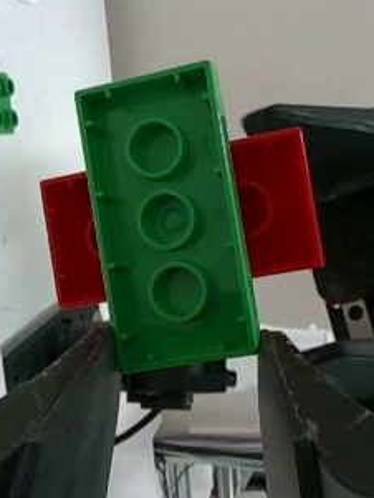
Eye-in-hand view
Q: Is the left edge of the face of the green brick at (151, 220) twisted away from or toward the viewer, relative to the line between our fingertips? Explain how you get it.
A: Normal (right, down, forward): (-0.22, -0.03, -0.97)
Line between the fingertips: (1.00, -0.01, -0.06)
Result: Away
